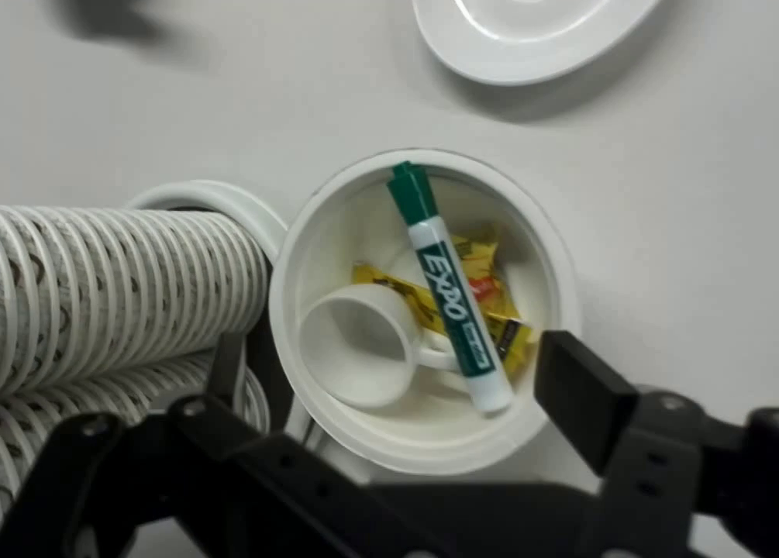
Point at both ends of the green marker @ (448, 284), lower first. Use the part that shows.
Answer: (498, 410) and (400, 163)
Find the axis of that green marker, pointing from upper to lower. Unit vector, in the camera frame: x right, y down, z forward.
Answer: x=0.36, y=0.93, z=0.01
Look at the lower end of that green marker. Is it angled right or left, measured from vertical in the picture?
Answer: Right.
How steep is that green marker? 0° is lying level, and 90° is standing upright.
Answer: 6 degrees.
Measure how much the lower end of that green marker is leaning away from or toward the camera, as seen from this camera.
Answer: 3 degrees away from the camera.
